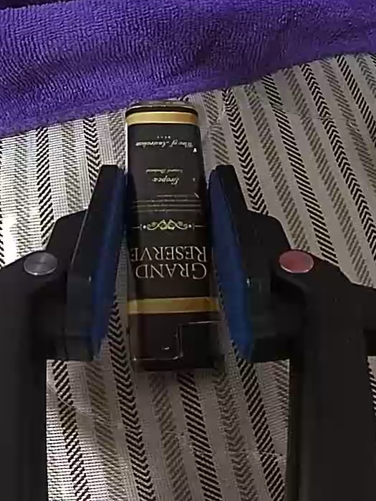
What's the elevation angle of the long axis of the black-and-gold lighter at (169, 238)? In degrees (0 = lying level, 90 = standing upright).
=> 4°
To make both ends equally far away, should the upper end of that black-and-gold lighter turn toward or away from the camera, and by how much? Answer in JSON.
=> {"turn": "toward", "degrees": 13}
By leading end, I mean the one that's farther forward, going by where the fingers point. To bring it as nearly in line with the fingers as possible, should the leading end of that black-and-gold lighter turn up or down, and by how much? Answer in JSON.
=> {"turn": "down", "degrees": 40}
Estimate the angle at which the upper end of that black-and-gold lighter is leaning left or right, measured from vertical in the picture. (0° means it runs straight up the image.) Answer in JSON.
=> {"direction": "left", "degrees": 2}
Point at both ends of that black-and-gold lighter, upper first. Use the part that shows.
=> (165, 101) and (173, 372)
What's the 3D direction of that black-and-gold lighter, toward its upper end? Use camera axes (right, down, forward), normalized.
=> [-0.04, -0.98, 0.18]
